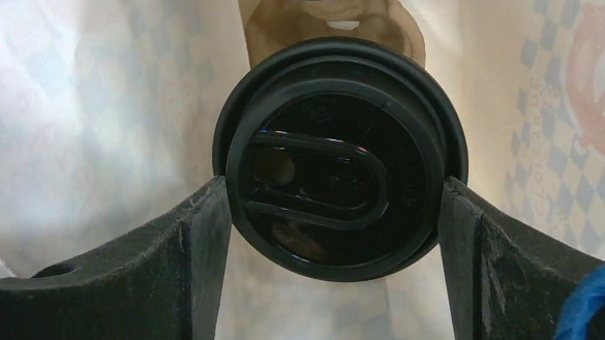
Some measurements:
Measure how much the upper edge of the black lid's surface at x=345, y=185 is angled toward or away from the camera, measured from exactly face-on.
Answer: 24 deg toward the camera.
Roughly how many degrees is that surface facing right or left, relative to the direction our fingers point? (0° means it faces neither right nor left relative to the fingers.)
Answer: 8 deg left.
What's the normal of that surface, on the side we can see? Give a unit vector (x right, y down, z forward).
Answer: [-0.20, 0.37, -0.91]
